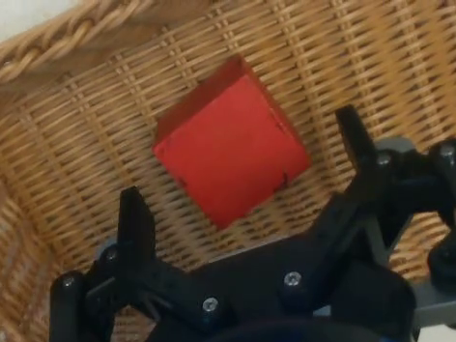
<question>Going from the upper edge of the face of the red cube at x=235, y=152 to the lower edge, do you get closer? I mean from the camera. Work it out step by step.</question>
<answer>Normal (right, down, forward): x=0.06, y=0.45, z=-0.89
Result: No.</answer>
